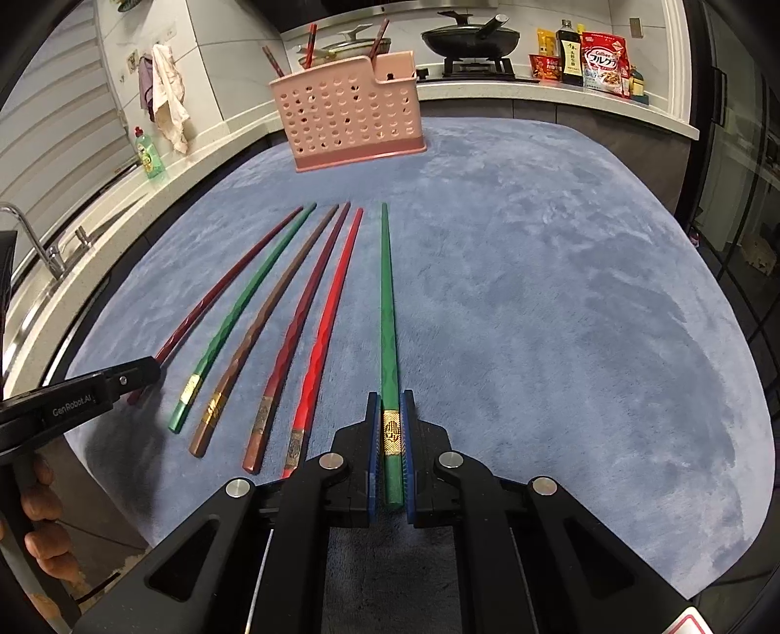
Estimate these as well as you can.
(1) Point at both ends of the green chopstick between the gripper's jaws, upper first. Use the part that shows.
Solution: (384, 203) and (394, 509)
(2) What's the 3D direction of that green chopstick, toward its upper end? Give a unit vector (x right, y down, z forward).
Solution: x=-0.03, y=-0.71, z=0.71
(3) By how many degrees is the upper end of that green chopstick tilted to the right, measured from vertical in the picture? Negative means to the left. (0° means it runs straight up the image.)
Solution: -2
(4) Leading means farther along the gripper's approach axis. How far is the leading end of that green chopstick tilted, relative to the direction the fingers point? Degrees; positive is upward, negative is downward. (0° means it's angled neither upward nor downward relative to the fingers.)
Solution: 32
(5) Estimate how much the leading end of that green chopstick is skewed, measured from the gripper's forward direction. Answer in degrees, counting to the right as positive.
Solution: -2
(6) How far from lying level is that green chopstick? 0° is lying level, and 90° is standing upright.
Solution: 3 degrees.
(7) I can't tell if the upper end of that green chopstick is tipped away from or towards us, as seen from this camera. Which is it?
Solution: Away.
